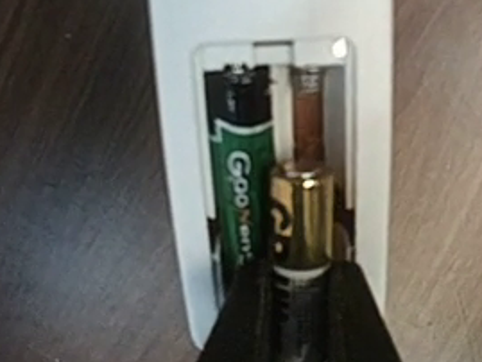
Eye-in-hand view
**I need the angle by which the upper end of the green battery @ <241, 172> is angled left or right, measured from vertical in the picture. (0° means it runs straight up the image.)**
Left by 3°.

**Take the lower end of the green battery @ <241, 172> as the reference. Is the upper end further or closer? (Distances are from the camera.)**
Closer.

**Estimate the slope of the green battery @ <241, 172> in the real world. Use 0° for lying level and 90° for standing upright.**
15°.

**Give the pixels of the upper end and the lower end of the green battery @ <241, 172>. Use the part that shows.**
<237, 67> and <247, 278>

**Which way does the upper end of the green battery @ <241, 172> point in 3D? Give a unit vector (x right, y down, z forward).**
[-0.04, -0.87, -0.49]

